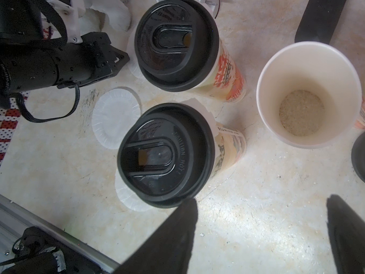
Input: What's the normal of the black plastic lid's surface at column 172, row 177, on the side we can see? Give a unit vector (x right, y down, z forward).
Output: [-0.52, 0.03, -0.85]
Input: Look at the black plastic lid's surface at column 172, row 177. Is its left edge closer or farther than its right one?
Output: farther
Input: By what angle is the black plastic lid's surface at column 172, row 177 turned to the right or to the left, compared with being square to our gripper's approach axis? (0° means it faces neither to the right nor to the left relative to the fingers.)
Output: 10° left
